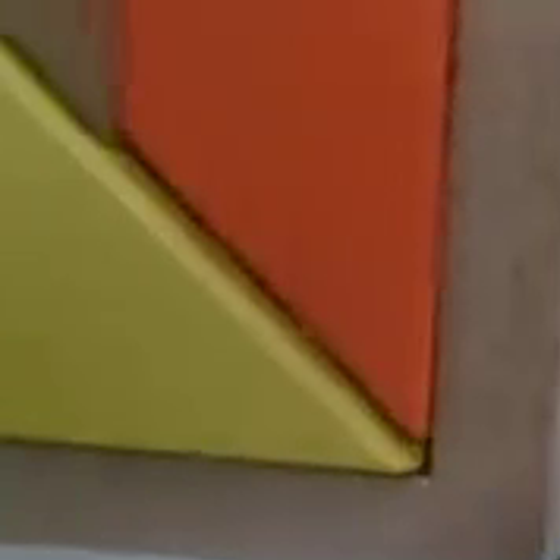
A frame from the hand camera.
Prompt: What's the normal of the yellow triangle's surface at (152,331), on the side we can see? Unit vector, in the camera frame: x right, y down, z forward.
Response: [-0.40, 0.28, -0.87]

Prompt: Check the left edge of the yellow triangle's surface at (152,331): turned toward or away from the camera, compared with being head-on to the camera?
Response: Away.

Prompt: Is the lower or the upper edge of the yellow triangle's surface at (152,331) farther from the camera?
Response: Lower.

